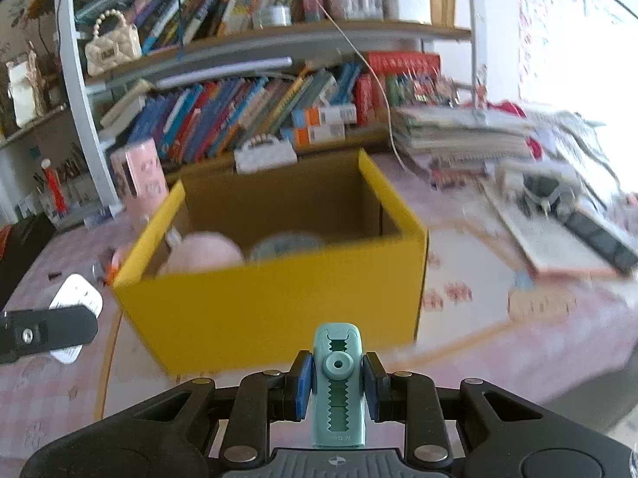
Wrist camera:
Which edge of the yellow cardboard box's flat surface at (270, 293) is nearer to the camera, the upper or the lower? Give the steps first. Normal (right, down, forward): [0.10, 0.53, -0.84]
Result: upper
